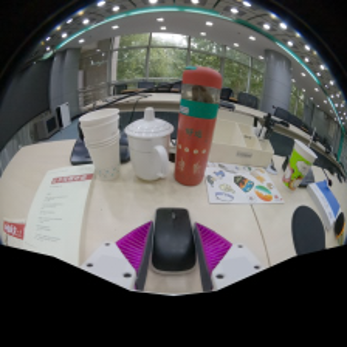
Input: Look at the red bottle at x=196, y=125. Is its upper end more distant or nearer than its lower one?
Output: nearer
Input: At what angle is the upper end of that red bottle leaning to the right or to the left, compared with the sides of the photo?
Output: to the right by 8°
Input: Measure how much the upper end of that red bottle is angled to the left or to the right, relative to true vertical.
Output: to the left by 1°
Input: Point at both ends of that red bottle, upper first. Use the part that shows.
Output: x=202, y=67 and x=187, y=185
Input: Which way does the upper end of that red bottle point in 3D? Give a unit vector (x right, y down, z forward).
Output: [0.07, -0.81, -0.58]
